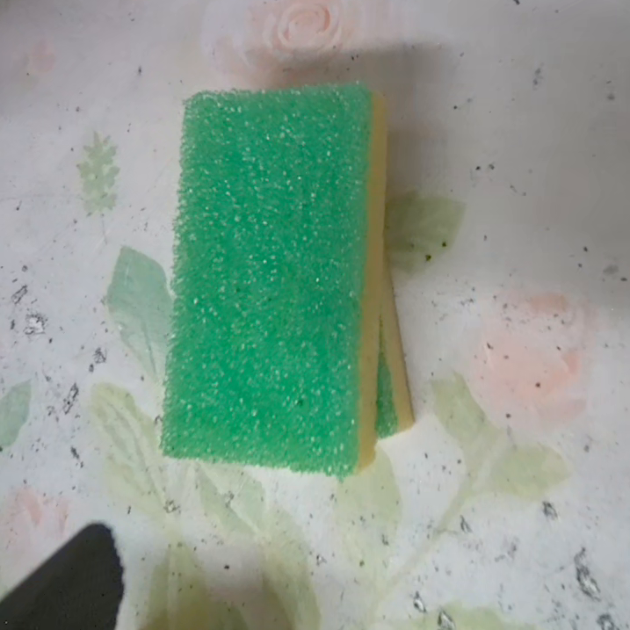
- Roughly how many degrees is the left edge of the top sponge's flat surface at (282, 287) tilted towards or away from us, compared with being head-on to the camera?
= Away from us by 27 degrees
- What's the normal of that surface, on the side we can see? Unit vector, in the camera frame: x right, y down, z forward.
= x=-0.41, y=0.01, z=-0.91
